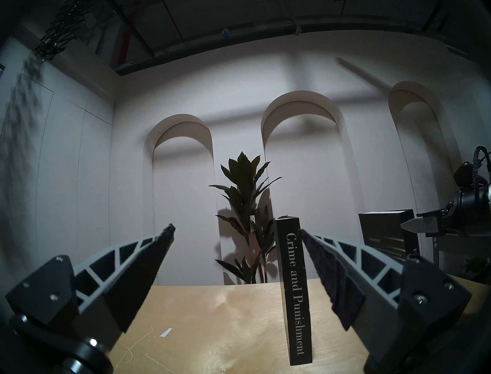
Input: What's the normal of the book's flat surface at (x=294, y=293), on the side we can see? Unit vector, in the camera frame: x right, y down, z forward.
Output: (-0.08, -0.16, -0.98)
